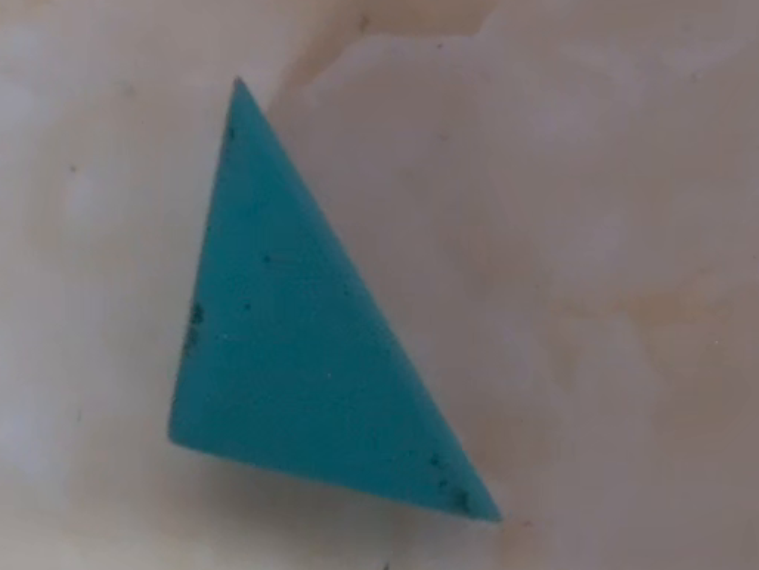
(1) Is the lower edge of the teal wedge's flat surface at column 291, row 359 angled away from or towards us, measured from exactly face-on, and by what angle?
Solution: 0°
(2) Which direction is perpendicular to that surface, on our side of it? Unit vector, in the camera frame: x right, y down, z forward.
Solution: [0.05, -0.06, -1.00]
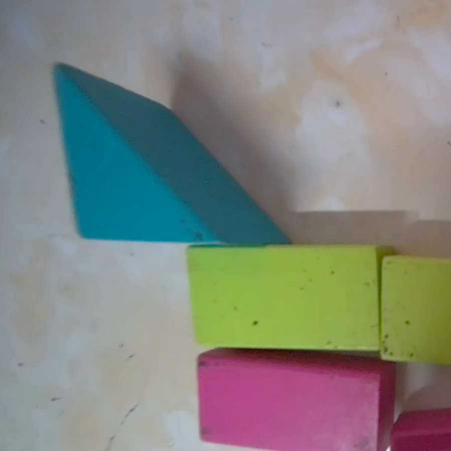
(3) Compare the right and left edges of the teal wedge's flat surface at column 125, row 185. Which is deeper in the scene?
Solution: The left edge
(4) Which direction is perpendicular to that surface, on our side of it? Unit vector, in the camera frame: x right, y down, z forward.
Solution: [-0.66, -0.01, -0.75]
